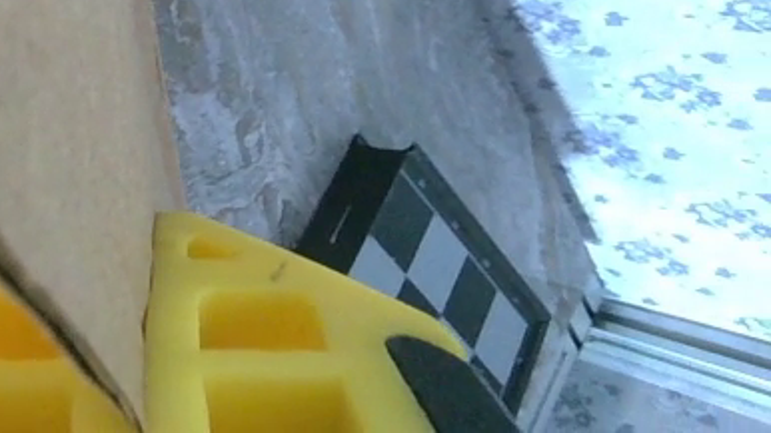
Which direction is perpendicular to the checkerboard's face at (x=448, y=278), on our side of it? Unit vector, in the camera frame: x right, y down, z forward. (0.77, 0.16, -0.62)
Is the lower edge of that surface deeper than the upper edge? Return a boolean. True
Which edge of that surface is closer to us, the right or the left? Left
